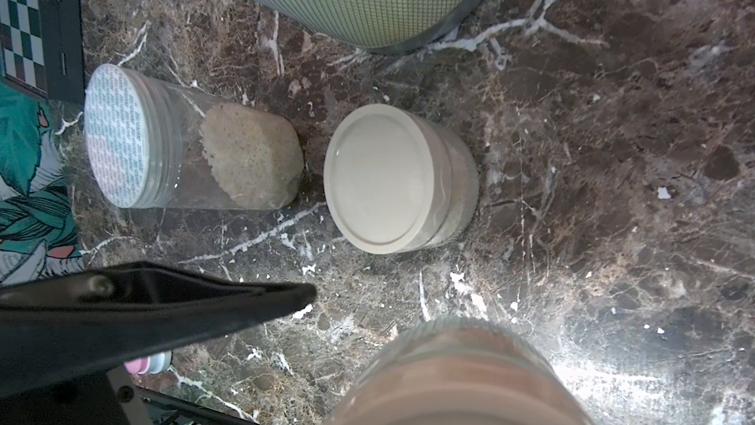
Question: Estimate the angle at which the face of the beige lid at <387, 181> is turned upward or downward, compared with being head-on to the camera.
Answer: 0°

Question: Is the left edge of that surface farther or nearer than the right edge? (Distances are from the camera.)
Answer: farther

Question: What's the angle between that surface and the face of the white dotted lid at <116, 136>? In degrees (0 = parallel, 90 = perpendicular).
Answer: 4°

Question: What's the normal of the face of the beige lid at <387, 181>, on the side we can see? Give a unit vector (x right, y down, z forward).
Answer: (-0.60, 0.07, -0.80)

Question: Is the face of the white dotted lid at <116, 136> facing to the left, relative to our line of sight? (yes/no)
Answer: yes

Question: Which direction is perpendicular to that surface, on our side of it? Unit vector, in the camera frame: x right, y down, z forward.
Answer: (-0.63, 0.00, -0.78)

